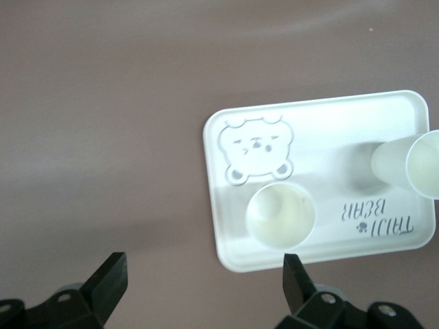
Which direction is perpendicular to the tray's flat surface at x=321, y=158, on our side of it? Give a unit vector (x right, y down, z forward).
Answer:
x=0.04, y=0.04, z=-1.00
